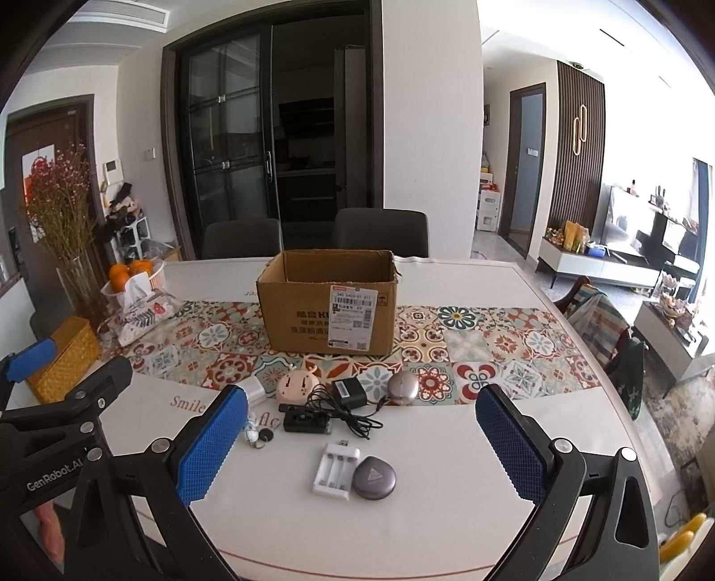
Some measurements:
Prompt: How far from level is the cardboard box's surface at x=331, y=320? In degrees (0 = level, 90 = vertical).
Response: 89 degrees

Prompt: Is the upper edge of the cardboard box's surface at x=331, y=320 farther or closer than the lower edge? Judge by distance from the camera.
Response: closer

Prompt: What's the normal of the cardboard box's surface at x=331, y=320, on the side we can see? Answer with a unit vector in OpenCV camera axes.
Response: (-0.06, 0.49, -0.87)

